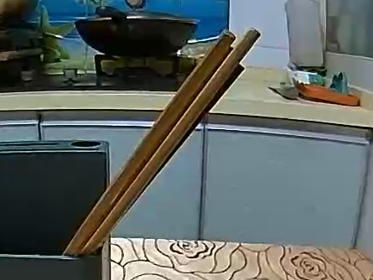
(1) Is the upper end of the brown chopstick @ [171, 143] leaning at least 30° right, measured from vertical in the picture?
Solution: yep
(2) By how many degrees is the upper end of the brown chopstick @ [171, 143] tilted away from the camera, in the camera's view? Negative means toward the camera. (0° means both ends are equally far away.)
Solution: -11
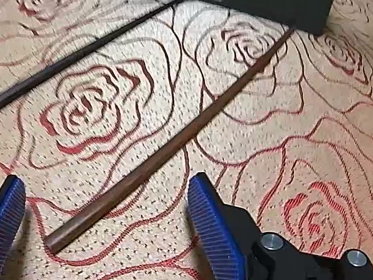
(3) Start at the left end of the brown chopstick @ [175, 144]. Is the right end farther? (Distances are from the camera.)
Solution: yep
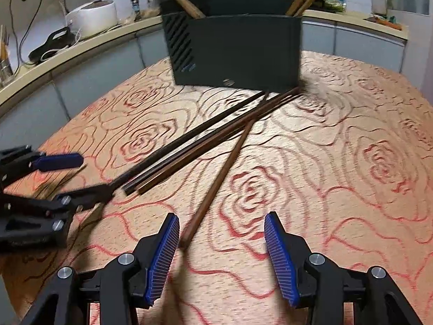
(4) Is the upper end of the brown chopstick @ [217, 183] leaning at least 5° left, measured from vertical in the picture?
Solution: nope
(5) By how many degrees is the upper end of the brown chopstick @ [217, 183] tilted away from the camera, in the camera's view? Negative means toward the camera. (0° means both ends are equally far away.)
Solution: 41
